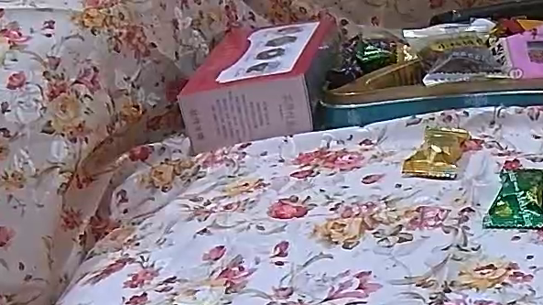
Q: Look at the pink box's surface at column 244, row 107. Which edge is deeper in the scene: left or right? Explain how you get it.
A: Normal (right, down, forward): x=-0.21, y=0.41, z=-0.89
Result: the left edge
